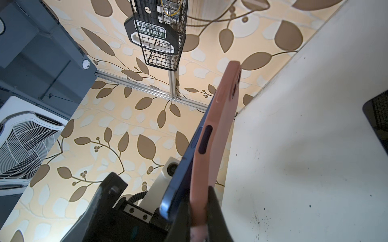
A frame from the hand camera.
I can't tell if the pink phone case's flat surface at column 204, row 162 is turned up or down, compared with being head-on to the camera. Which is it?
up

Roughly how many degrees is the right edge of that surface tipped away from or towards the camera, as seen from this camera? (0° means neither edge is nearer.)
away by 7 degrees

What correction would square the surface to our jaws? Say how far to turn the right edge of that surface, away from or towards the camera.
turn it towards the camera by 4 degrees

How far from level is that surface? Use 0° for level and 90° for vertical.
86 degrees

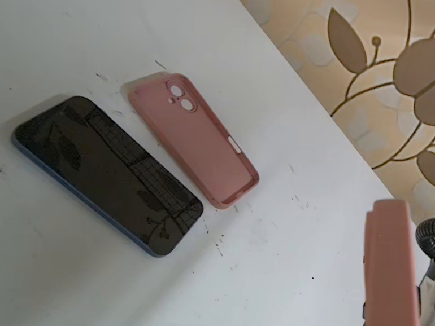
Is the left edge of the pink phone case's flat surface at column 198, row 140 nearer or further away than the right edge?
nearer

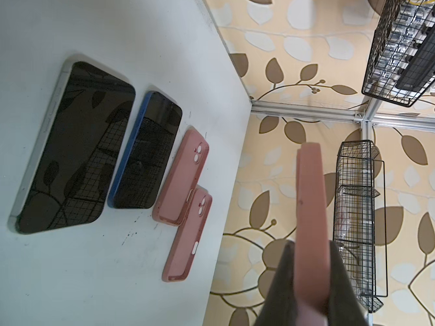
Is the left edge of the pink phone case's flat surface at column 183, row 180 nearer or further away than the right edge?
nearer

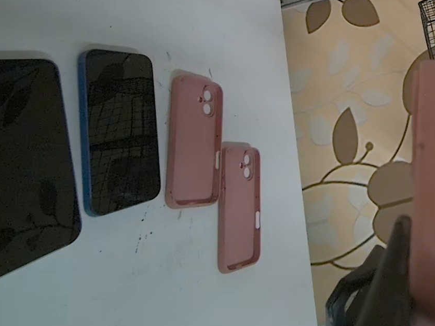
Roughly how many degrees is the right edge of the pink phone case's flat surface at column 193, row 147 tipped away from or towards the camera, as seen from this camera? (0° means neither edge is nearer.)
away by 50 degrees

